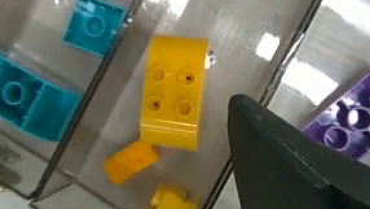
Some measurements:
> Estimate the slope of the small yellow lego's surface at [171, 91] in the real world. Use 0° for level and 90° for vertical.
1°
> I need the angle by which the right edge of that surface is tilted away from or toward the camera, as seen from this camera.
7° toward
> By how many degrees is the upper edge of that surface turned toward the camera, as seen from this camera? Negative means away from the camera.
-2
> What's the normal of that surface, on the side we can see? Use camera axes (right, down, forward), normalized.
[-0.10, 0.00, -0.99]
